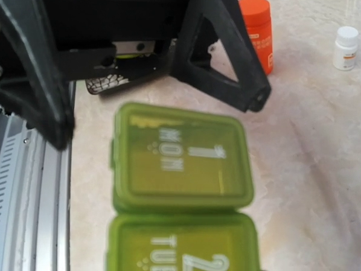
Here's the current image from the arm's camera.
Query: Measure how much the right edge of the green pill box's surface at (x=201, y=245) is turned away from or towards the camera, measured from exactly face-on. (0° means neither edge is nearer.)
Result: Away from the camera by 17 deg
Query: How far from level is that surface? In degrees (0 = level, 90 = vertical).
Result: 30 deg
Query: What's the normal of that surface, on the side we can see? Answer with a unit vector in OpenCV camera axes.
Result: [0.23, -0.40, -0.89]
